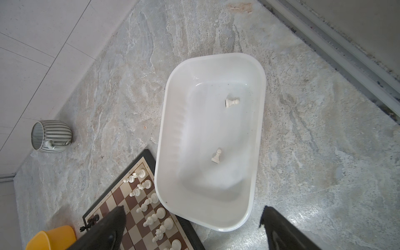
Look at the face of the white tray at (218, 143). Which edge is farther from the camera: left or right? The left edge
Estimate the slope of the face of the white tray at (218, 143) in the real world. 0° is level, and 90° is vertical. 1°
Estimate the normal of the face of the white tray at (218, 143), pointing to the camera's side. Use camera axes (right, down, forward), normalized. [-0.38, -0.13, -0.92]
